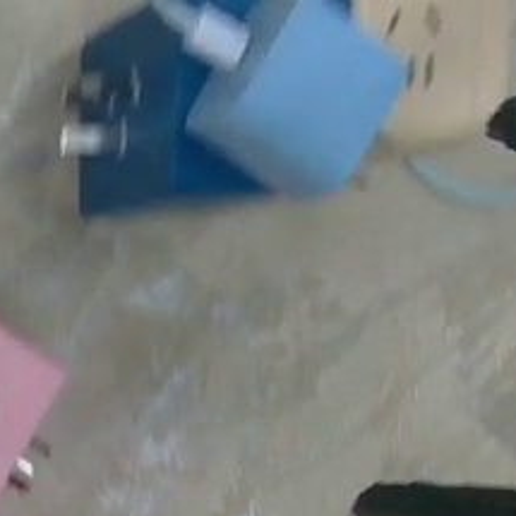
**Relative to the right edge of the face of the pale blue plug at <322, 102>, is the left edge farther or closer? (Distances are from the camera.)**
Closer

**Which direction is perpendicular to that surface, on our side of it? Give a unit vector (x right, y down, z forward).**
x=0.53, y=-0.02, z=-0.85

